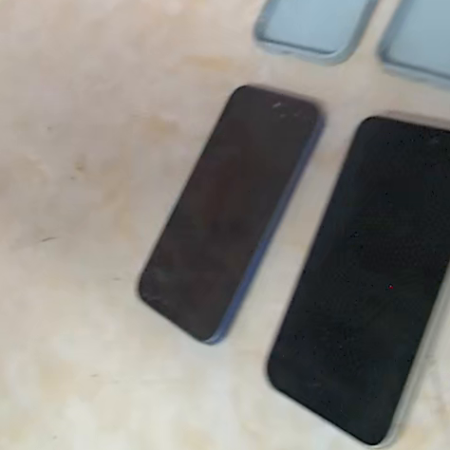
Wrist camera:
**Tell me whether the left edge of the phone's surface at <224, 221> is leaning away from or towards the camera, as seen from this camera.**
away from the camera

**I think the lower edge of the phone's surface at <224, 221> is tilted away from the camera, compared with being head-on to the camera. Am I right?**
no

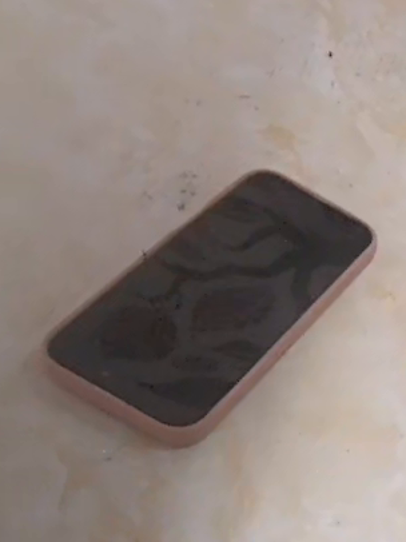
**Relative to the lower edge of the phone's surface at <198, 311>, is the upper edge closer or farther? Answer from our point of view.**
farther

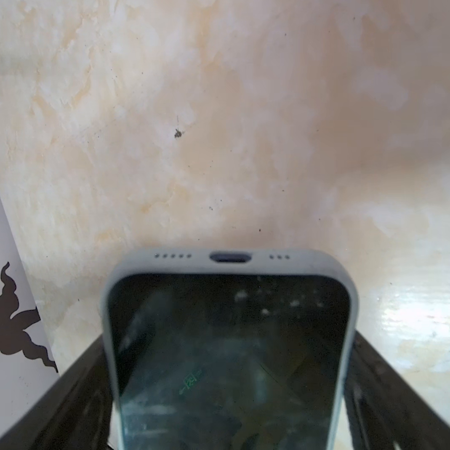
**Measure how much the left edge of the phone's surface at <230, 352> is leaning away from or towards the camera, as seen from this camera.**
towards the camera by 4 deg

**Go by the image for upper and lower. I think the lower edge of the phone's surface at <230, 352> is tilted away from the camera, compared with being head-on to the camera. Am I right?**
yes

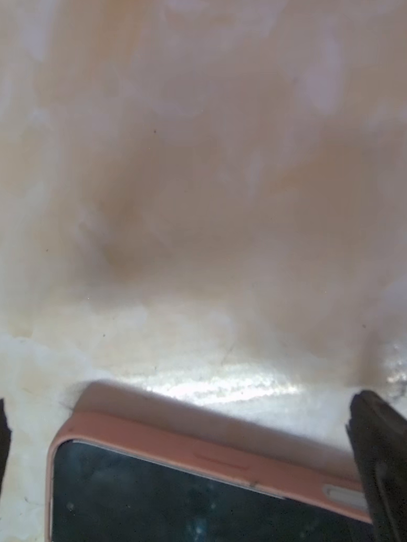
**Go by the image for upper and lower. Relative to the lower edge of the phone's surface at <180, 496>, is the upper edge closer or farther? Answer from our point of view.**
closer

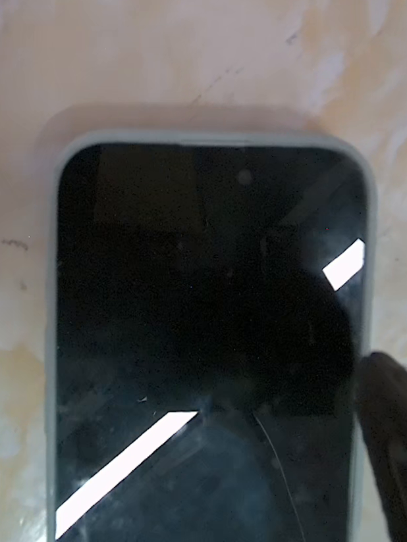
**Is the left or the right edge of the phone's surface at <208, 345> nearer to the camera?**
the left edge

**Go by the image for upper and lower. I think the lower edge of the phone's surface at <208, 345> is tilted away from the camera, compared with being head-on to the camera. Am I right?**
yes

